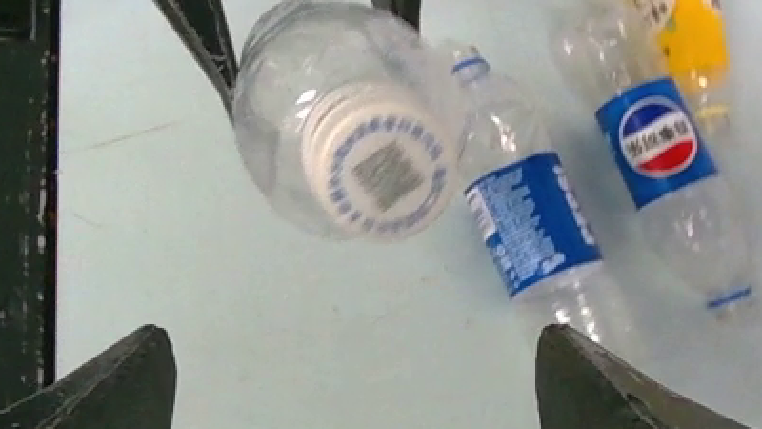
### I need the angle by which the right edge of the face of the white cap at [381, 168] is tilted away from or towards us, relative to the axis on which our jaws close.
9 deg away from us

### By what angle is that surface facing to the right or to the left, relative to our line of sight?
10 deg to the right

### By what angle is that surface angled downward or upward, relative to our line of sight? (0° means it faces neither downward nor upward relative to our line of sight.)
14 deg downward

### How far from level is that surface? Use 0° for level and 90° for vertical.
41 deg

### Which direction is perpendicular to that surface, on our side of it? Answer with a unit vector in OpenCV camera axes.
x=0.17, y=0.30, z=-0.94

